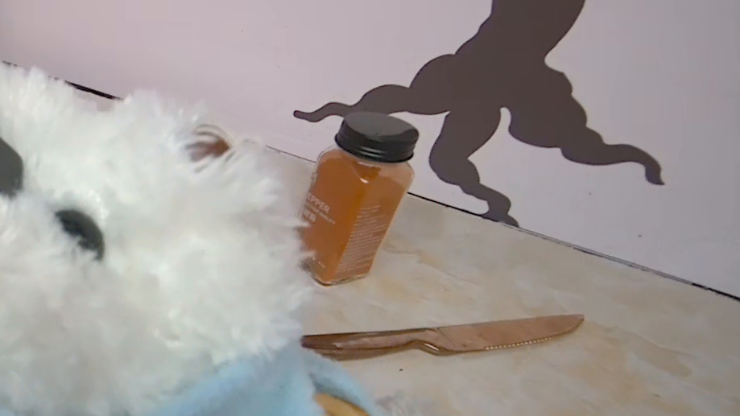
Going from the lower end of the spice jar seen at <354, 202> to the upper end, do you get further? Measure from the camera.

No.

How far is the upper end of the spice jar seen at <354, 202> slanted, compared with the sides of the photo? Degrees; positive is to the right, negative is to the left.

15

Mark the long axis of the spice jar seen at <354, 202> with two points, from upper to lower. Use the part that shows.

<378, 113> and <331, 286>

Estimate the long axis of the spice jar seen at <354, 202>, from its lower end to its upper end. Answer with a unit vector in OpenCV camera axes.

(0.22, -0.88, -0.42)

